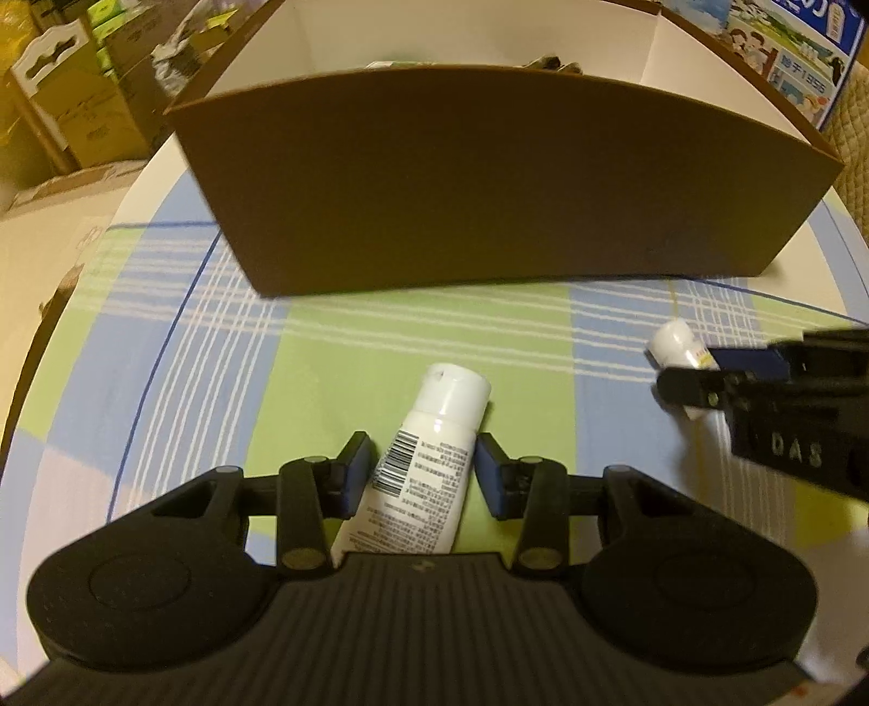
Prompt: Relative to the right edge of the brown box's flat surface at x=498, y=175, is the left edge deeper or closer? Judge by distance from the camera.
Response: Closer

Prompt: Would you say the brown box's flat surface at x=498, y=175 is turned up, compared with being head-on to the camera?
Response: No

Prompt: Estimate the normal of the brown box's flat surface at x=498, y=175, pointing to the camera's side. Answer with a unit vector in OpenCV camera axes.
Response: x=0.09, y=0.89, z=-0.45

